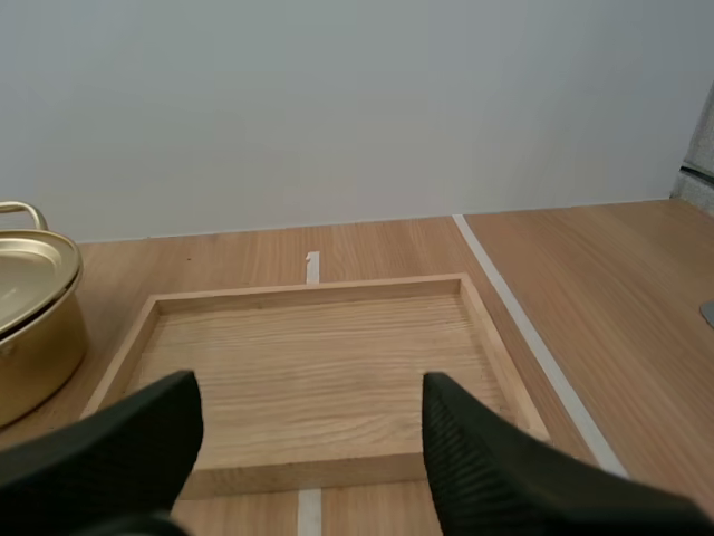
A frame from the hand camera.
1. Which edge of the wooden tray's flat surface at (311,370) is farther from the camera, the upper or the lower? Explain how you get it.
Normal (right, down, forward): x=-0.05, y=-0.84, z=-0.55
Result: the upper edge
